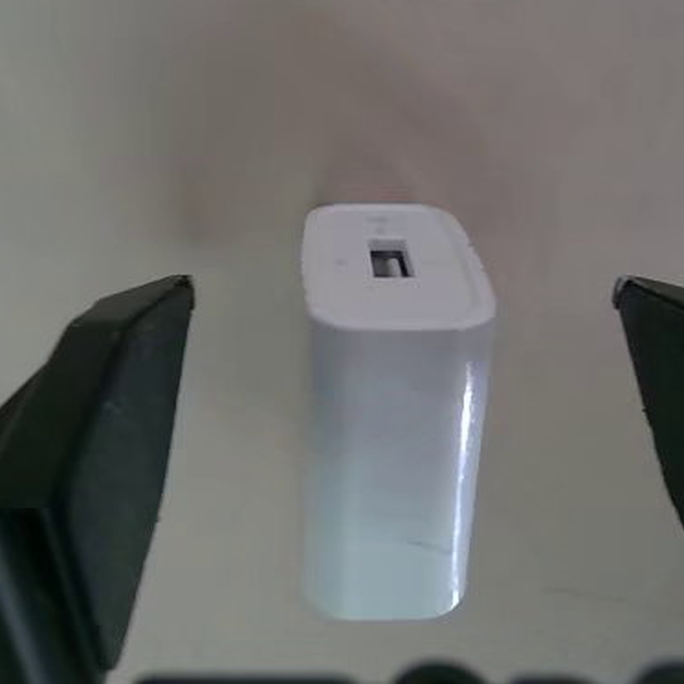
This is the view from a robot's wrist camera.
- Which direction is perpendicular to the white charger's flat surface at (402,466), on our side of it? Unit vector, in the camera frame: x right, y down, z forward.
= x=0.03, y=0.48, z=-0.88
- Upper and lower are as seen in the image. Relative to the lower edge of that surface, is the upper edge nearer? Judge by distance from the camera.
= Yep
